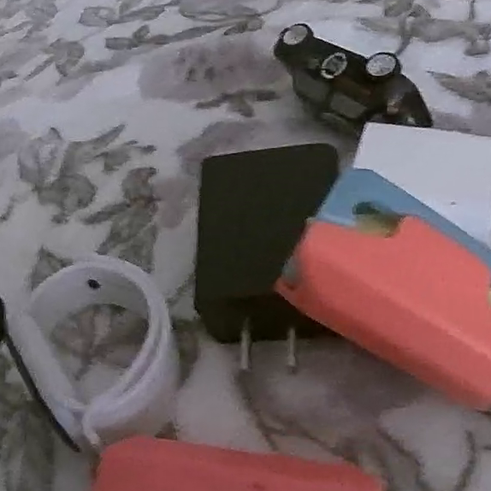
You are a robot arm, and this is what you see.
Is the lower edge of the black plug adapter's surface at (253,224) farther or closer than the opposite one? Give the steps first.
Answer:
Normal (right, down, forward): [-0.23, -0.53, -0.81]
Result: Closer.
